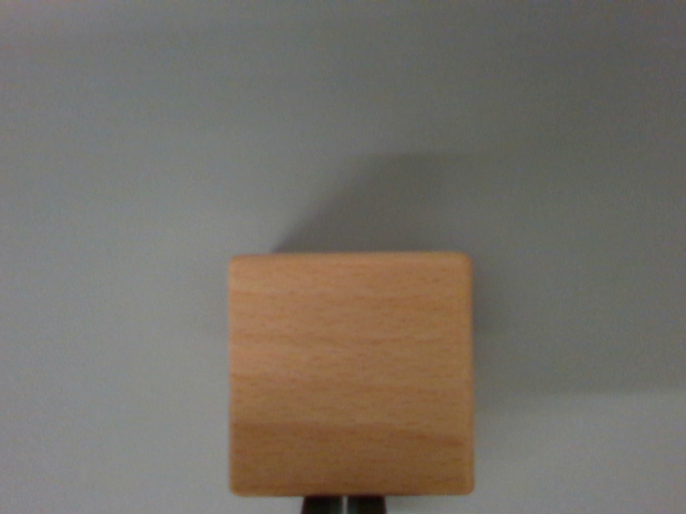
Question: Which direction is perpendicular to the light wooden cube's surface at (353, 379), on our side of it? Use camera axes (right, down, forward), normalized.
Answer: [-0.05, -0.01, -1.00]

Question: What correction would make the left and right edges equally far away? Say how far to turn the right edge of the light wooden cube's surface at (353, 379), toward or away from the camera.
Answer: Turn it 2° away from the camera

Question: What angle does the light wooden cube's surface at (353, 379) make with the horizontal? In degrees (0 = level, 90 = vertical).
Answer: 2°

